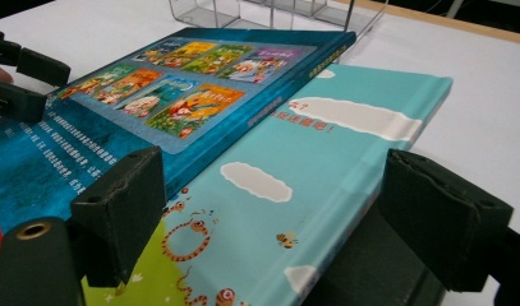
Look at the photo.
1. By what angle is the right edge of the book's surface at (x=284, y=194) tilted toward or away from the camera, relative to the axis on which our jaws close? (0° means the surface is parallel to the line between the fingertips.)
Toward by 13°
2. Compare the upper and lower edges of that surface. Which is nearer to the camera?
Lower
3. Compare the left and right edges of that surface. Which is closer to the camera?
Right
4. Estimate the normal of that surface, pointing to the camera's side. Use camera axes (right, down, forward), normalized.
[-0.18, -0.73, -0.65]
